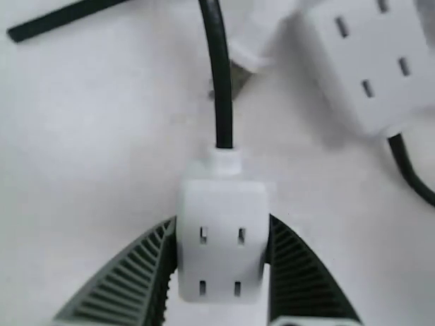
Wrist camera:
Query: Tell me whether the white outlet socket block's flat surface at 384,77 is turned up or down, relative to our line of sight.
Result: down
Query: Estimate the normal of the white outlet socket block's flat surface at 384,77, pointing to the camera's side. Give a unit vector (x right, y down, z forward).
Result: (0.07, 0.47, -0.88)
